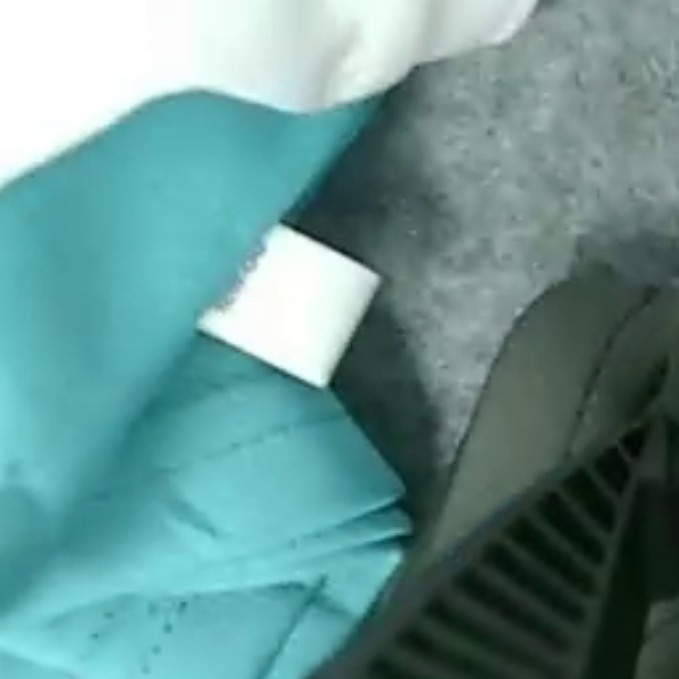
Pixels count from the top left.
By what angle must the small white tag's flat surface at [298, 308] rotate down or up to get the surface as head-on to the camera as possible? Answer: 0°
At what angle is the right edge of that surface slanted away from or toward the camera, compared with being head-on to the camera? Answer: 12° away
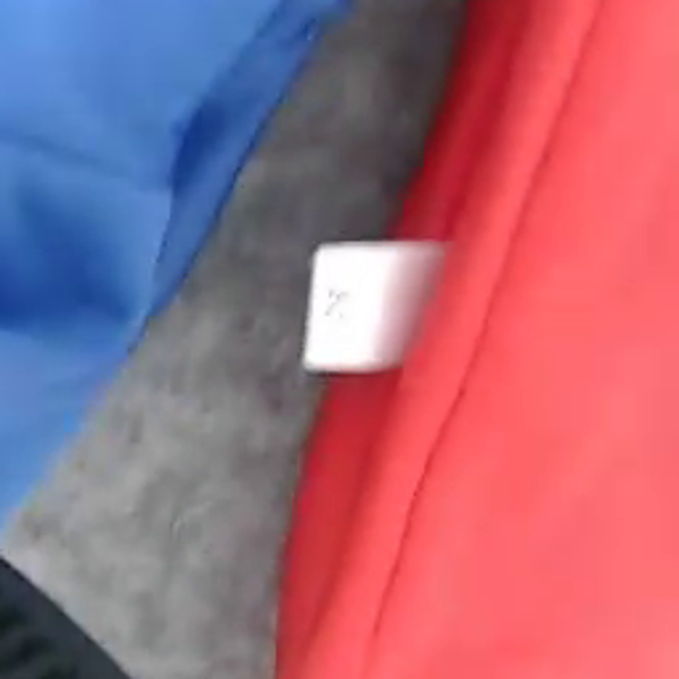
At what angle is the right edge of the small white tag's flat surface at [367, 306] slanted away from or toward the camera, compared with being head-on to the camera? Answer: 20° away
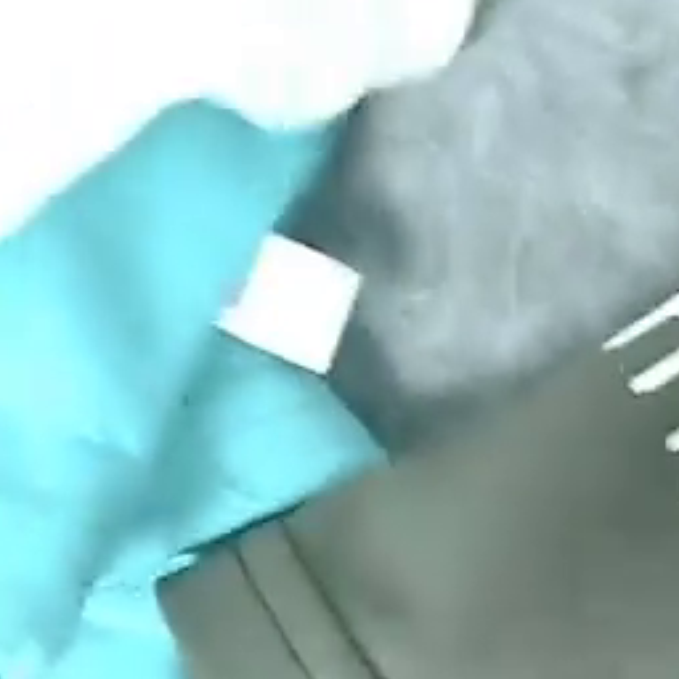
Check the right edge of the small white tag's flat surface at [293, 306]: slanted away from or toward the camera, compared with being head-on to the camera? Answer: Away
